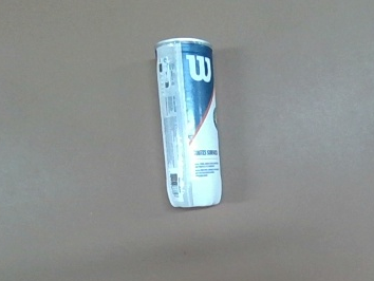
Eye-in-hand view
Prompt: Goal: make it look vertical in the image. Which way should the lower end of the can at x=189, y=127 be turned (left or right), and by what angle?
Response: turn it 5 degrees left

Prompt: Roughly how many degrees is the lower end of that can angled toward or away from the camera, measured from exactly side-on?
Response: 3 degrees toward

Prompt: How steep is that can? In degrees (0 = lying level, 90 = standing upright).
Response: 4 degrees

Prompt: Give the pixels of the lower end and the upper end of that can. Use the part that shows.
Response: x=197, y=206 and x=181, y=38

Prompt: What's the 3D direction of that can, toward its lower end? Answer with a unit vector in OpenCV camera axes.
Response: [0.08, 1.00, -0.02]

